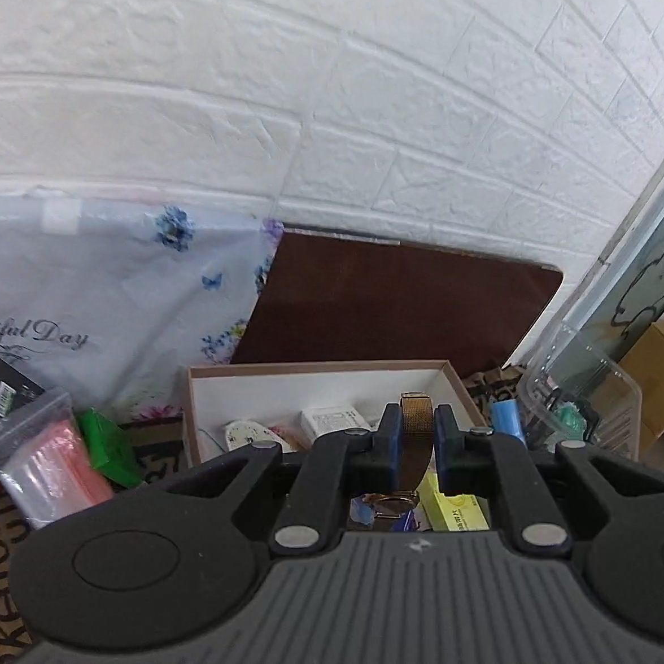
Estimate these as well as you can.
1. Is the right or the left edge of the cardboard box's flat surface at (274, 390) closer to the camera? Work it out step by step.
Normal (right, down, forward): [0.31, 0.72, -0.62]
Result: left
